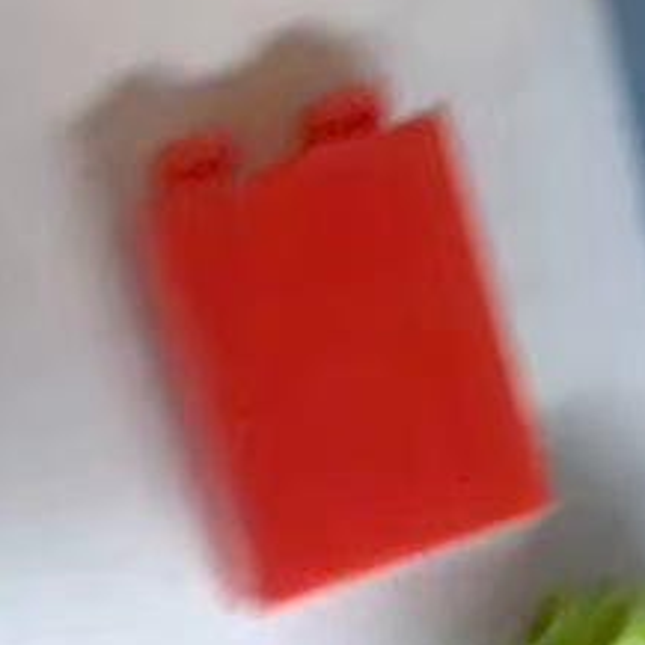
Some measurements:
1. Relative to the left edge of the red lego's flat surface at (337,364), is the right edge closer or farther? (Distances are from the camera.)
Farther.
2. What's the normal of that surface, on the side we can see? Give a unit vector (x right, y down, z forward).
[0.29, -0.09, -0.95]
